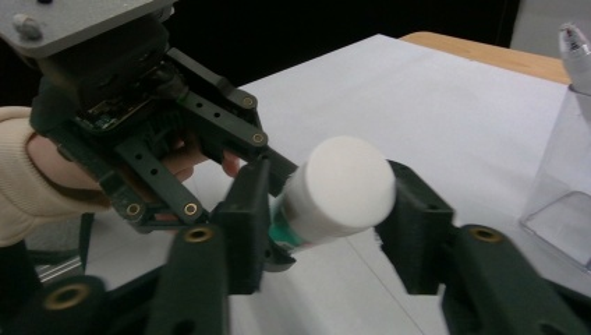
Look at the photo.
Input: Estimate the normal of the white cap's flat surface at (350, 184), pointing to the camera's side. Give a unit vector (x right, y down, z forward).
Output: [0.17, -0.43, -0.89]
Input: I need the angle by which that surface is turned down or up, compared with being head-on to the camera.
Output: Up by 23°
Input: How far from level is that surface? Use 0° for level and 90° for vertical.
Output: 33°
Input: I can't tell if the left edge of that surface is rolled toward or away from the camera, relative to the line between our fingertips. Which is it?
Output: Toward
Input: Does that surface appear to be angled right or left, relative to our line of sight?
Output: Right
